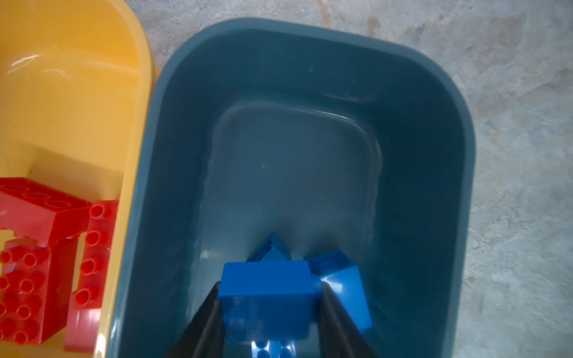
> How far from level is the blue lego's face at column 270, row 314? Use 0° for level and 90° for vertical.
17°.
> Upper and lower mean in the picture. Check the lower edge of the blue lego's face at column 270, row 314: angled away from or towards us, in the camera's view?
Away from us.
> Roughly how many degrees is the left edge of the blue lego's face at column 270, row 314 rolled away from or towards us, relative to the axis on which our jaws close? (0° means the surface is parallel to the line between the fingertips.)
3° towards us.
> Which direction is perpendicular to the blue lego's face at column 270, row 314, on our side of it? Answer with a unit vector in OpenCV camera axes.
[0.13, 0.28, -0.95]
